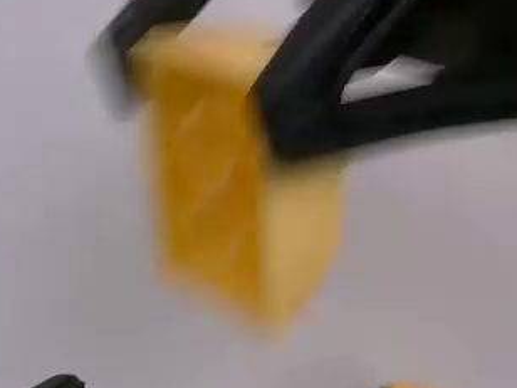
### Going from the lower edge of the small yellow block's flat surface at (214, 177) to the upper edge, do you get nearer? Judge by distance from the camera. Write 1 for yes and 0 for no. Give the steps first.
Normal (right, down, forward): [-0.62, 0.39, -0.68]
Result: 1

